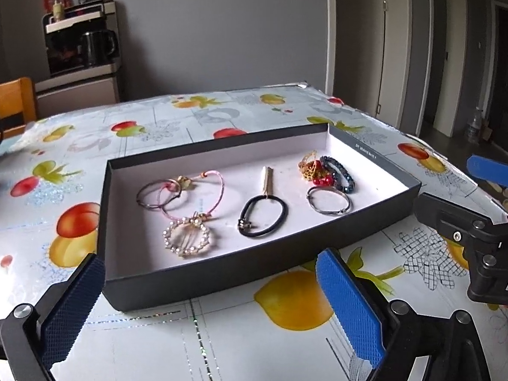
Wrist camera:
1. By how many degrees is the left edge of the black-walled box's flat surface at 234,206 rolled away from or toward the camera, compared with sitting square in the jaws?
4 degrees away from the camera.
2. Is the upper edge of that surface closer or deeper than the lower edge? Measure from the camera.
Deeper.
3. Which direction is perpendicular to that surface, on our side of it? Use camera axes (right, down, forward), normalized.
(0.03, -0.81, -0.59)
